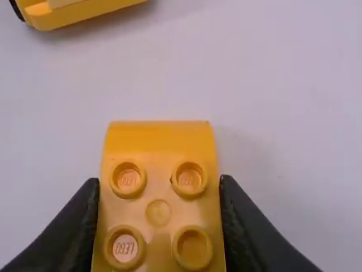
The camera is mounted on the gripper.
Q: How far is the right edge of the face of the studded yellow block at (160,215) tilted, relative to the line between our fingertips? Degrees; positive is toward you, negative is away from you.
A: 0
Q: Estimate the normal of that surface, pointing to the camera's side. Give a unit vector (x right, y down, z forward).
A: [0.04, -0.32, -0.95]
